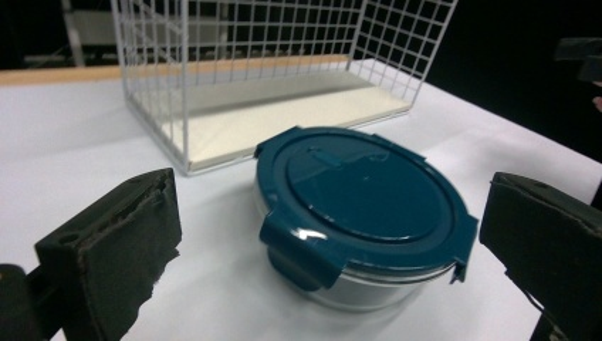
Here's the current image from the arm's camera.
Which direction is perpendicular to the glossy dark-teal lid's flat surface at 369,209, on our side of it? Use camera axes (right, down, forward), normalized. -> [0.18, -0.78, -0.59]
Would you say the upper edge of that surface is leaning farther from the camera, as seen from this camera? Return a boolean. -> true
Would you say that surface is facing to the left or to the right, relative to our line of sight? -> right
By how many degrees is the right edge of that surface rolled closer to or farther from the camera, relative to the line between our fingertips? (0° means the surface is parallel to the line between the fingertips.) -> 11° farther
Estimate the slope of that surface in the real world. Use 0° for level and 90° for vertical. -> 1°
